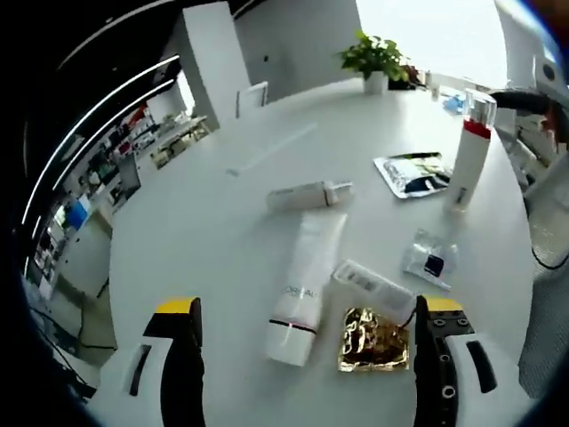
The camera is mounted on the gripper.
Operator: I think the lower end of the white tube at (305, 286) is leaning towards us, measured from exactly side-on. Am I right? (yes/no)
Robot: Yes
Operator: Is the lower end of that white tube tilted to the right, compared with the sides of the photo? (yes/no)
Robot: No
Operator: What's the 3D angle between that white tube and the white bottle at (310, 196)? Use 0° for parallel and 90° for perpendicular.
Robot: 74°
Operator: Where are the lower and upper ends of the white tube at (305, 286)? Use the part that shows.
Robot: (281, 361) and (326, 209)
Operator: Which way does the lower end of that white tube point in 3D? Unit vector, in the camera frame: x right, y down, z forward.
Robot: x=-0.33, y=0.64, z=-0.70
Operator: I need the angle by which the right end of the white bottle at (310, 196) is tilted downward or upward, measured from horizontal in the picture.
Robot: 10° upward
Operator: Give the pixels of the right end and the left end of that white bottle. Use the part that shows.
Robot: (353, 189) and (267, 203)
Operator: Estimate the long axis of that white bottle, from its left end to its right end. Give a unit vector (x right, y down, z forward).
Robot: x=0.97, y=-0.16, z=-0.21
